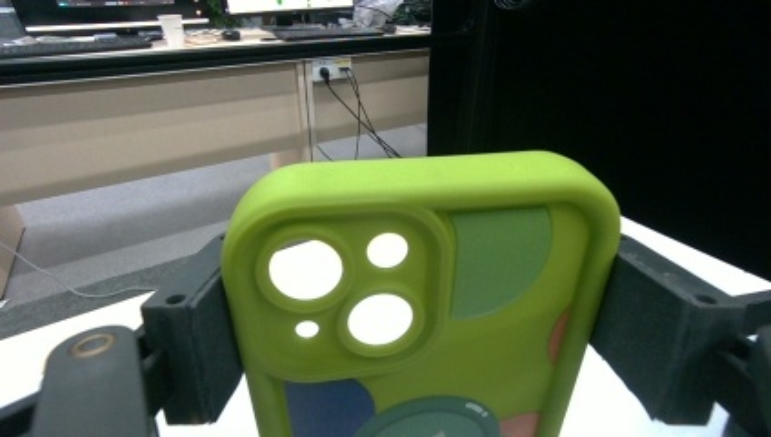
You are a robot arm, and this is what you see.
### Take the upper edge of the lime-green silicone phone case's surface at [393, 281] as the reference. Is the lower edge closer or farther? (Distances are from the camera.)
Farther

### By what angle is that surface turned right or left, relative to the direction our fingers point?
Right by 7°

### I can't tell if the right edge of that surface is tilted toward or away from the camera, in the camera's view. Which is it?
Away

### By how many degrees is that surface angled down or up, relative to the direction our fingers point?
Down by 5°

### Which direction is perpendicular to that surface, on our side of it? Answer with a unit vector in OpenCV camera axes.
x=0.13, y=0.39, z=-0.91

